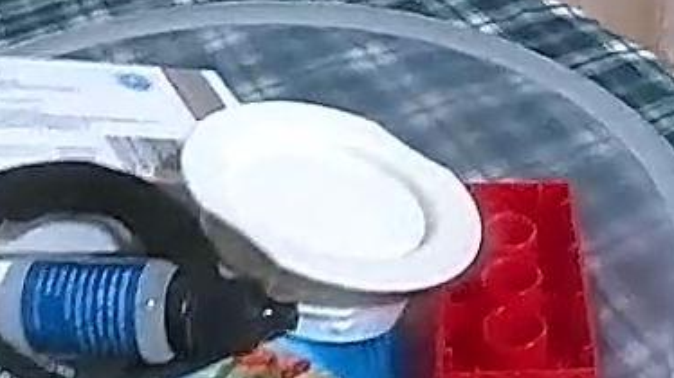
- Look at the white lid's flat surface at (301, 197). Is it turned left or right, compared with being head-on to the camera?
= right
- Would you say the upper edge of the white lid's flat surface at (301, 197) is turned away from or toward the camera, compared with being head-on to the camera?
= away from the camera
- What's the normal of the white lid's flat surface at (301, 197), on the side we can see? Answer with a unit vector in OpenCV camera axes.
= (0.34, -0.77, -0.54)
